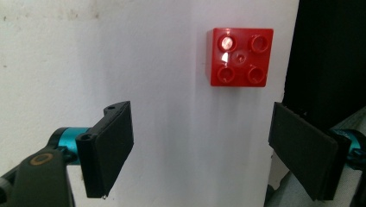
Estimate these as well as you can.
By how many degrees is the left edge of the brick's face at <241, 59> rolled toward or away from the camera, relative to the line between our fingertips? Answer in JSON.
{"direction": "away", "degrees": 2}

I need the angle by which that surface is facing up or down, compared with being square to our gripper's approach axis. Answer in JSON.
{"direction": "up", "degrees": 3}

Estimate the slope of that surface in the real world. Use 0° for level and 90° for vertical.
2 deg.

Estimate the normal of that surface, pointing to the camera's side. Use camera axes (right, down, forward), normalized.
(-0.04, 0.26, -0.97)

